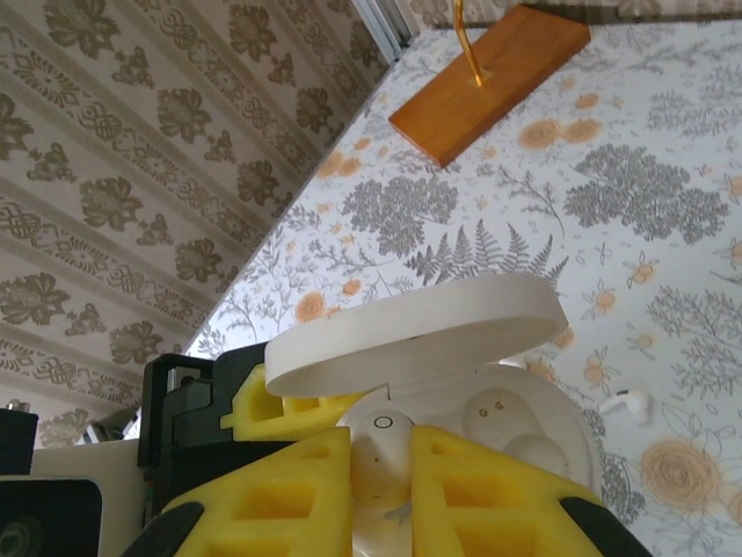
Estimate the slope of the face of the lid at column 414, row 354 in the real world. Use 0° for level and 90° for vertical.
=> 77°
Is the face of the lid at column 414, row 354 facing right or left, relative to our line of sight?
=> Right
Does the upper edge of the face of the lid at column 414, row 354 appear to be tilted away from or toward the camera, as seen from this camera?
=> Toward the camera
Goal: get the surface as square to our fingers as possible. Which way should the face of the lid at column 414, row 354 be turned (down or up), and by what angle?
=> Turn it 42° up
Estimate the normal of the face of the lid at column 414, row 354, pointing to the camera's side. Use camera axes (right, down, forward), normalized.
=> (0.15, 0.91, -0.39)
